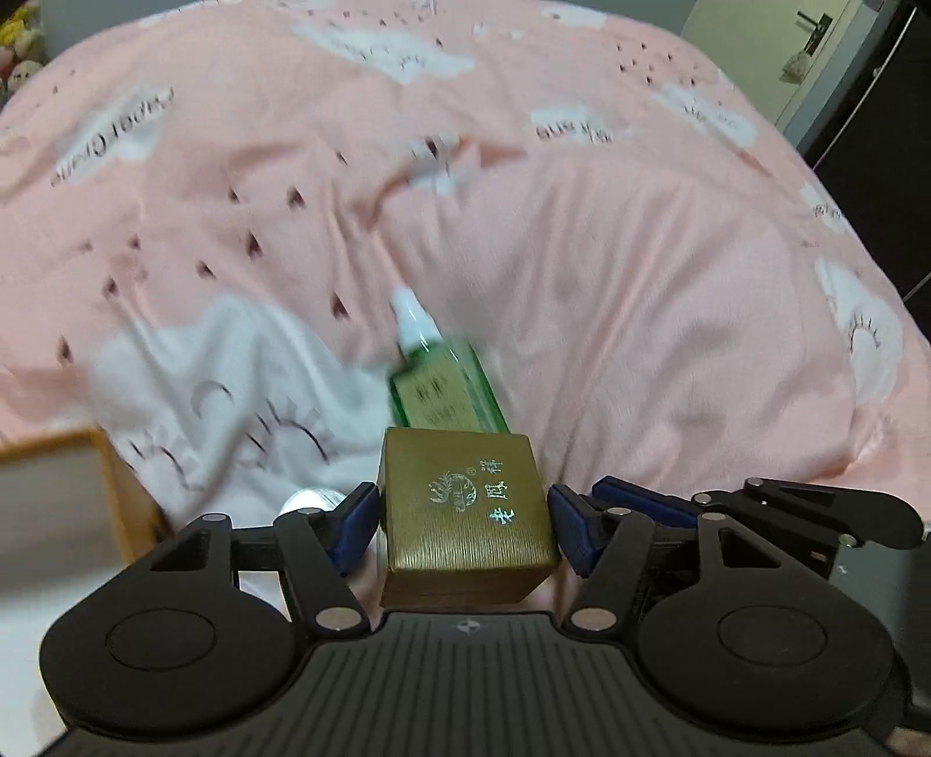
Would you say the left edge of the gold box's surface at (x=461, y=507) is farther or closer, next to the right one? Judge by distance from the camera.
closer

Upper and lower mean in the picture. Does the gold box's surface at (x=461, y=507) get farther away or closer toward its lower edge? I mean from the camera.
closer

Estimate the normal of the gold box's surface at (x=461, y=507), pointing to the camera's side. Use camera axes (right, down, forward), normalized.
x=0.16, y=-0.69, z=-0.71

